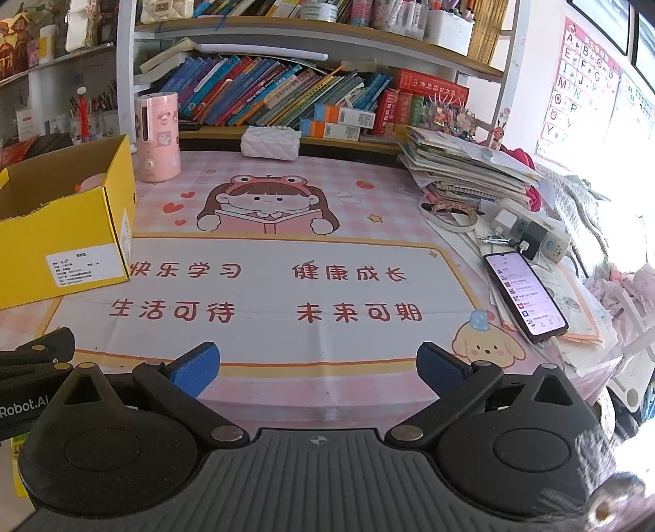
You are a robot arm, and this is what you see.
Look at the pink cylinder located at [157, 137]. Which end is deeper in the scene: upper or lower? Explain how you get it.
Ends: lower [160, 182]; upper [157, 92]
Axis, upper to lower (right, down, forward): x=-0.17, y=0.79, z=0.59
Result: The lower end.
